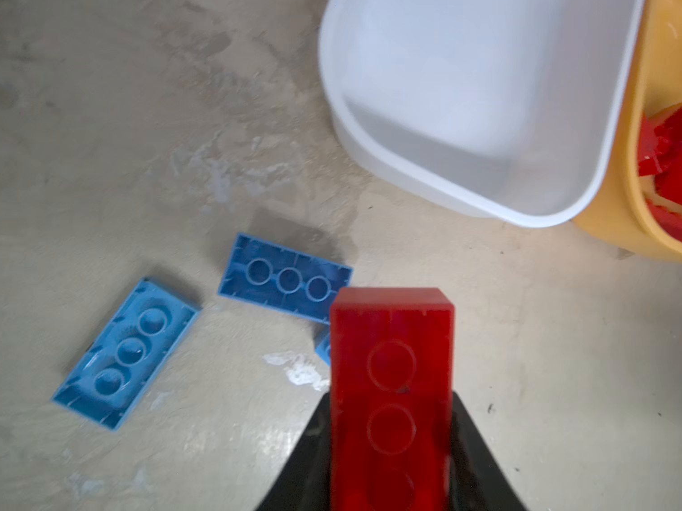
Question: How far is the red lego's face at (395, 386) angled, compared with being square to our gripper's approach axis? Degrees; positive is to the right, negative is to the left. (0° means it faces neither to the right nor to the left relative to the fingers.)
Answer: 2

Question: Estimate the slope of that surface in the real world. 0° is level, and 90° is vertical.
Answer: 13 degrees

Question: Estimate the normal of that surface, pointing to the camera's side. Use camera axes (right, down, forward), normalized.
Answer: (-0.12, 0.06, -0.99)

